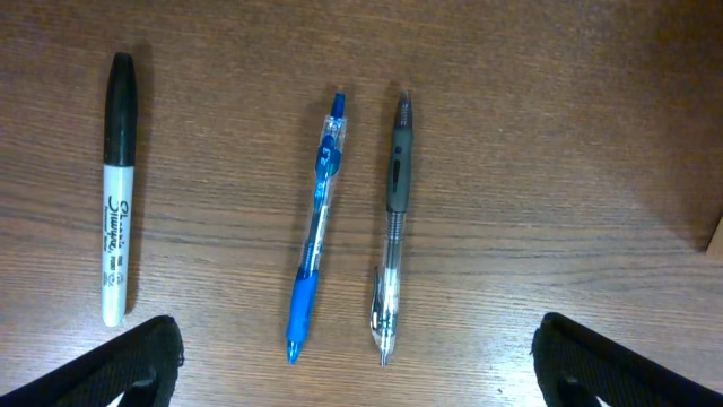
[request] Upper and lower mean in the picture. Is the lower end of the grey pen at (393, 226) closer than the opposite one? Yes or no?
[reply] no
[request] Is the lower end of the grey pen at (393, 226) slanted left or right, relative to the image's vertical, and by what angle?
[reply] 6° left
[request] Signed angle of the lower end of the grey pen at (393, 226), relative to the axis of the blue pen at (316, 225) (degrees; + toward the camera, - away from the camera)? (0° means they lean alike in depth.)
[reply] -2
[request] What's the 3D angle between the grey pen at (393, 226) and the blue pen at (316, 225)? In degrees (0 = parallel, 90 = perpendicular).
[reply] 7°
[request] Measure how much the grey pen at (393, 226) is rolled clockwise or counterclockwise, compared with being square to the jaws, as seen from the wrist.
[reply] 4° clockwise
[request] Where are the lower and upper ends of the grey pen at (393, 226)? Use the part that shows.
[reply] (379, 365) and (407, 92)
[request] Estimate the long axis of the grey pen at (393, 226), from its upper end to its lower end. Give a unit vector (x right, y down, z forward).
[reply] x=-0.07, y=0.97, z=0.24
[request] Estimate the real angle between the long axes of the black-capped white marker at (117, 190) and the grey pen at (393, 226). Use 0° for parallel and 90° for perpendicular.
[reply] 6°
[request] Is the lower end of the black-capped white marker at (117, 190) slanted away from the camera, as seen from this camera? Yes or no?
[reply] yes
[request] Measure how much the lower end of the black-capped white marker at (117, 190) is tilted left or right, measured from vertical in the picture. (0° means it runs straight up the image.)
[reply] 2° left
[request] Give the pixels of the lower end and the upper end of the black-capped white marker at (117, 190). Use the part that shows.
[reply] (114, 326) and (122, 52)
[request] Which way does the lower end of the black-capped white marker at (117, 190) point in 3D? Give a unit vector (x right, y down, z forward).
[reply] x=-0.17, y=0.96, z=0.21
